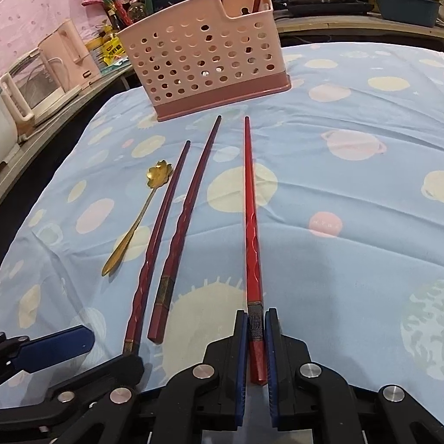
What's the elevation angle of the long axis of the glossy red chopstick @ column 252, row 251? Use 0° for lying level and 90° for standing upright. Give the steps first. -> Ends: upper column 246, row 116; lower column 258, row 385
Axis, lower to upper (right, down, forward): x=0.04, y=-0.73, z=0.68
Up: x=-0.34, y=-0.64, z=-0.69
Result: 1 degree
